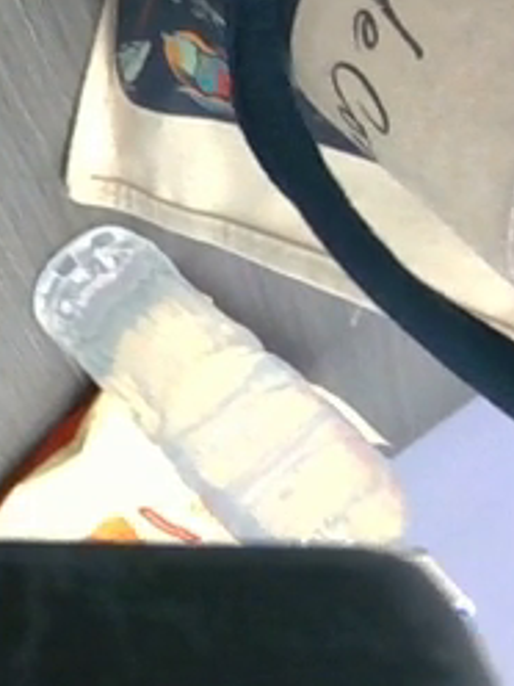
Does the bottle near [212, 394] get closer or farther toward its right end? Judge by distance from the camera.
closer
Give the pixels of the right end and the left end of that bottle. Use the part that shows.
[382, 558] and [62, 250]
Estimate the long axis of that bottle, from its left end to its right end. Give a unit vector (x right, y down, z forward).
x=0.65, y=0.62, z=-0.45
